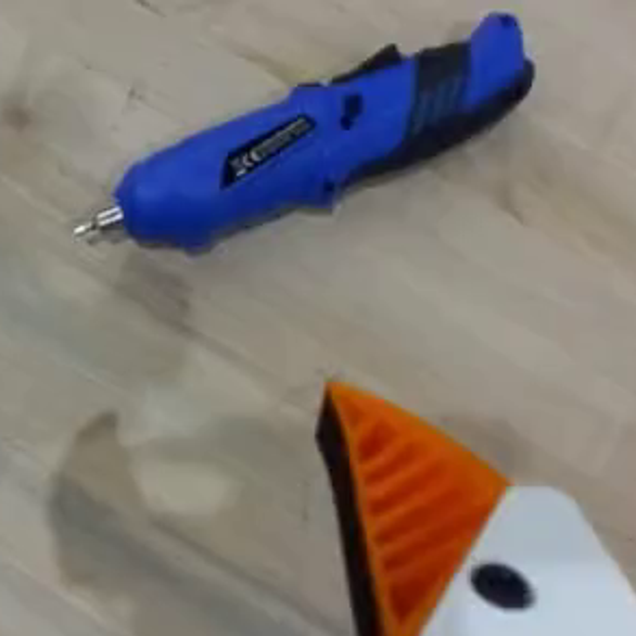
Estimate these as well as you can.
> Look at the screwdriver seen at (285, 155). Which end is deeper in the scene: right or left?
Right.
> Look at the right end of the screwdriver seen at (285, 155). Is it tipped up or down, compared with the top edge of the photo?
Up.
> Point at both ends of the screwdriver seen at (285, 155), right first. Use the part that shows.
(531, 59) and (76, 238)
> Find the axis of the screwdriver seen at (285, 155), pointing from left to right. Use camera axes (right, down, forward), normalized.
[0.91, -0.35, 0.22]
